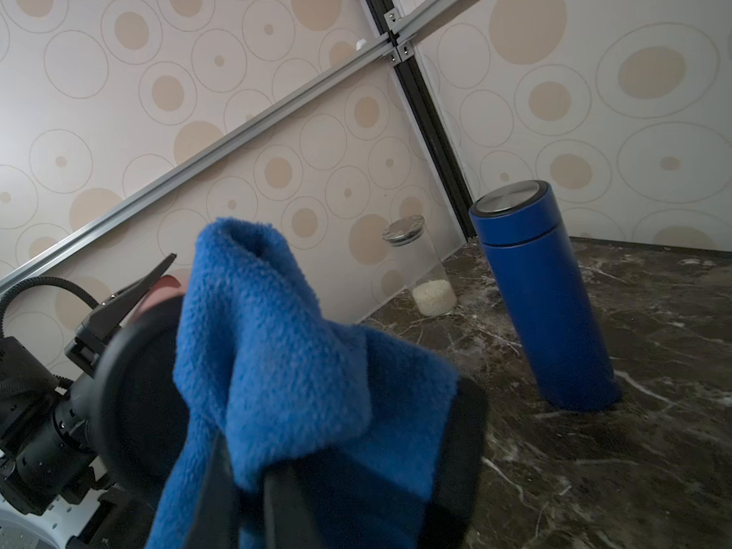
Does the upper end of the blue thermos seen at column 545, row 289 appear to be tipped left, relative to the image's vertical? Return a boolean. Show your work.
Ends: upper column 508, row 184; lower column 587, row 411
Result: true

